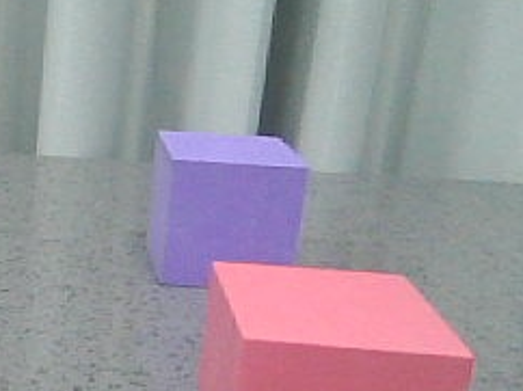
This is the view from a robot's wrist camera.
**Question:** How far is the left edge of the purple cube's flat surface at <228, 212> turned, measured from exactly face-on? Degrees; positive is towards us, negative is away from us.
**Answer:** 11

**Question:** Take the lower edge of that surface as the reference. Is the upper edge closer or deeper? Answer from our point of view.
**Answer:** Closer.

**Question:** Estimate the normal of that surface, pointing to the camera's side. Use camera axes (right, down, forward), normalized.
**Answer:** (0.21, 0.30, -0.93)

